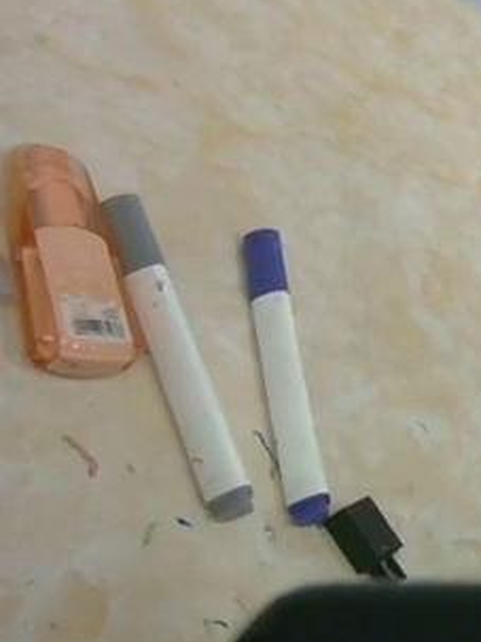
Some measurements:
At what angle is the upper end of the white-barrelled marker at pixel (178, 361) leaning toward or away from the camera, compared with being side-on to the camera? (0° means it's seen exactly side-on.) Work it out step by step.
Ends: upper (117, 197); lower (237, 518)
Axis, lower to upper (right, down, forward): (-0.28, -0.86, 0.43)
Result: away from the camera by 25°
